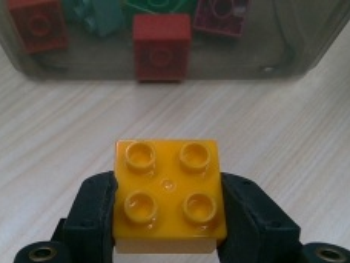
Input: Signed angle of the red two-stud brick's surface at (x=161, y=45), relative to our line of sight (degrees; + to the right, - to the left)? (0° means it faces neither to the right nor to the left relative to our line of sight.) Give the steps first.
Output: Normal (right, down, forward): [0.02, 0.83, -0.56]
Result: 0
